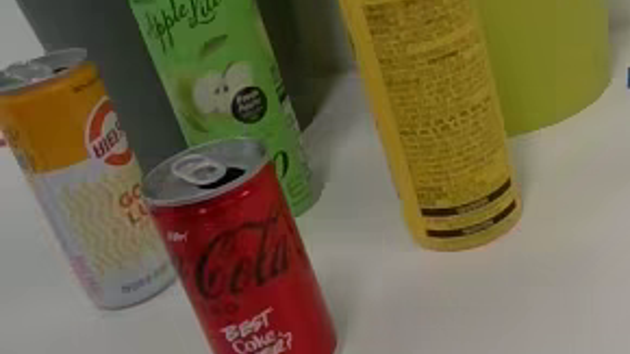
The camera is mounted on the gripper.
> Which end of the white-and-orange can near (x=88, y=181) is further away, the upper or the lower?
Lower.
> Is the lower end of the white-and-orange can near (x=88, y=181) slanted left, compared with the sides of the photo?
No.
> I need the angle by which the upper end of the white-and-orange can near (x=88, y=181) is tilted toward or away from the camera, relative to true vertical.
2 deg away.
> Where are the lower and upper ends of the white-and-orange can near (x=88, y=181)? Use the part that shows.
(x=126, y=305) and (x=50, y=53)
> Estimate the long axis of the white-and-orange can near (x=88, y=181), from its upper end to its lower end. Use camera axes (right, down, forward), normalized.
[0.18, 0.92, 0.36]
